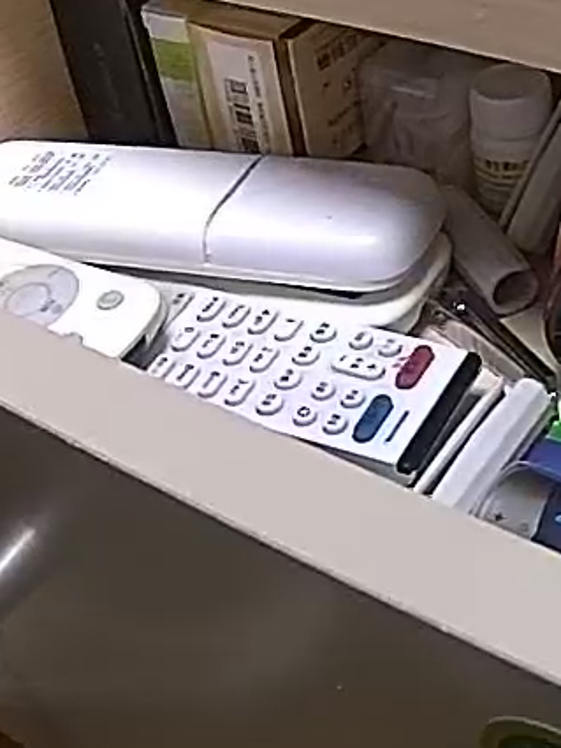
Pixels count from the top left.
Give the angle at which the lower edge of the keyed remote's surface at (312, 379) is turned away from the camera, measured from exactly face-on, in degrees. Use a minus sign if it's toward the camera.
-41

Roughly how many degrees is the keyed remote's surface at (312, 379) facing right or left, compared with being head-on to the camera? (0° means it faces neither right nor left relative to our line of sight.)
6° left

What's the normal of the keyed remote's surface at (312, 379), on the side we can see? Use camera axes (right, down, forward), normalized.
x=-0.10, y=-0.66, z=-0.74

